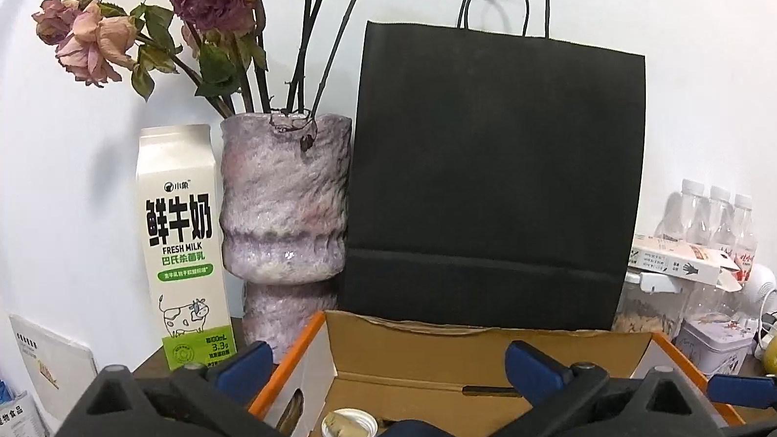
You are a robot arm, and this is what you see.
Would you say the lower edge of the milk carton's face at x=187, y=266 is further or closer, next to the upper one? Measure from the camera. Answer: Further.
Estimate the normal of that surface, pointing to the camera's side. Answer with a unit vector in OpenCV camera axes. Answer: x=0.53, y=0.17, z=-0.83
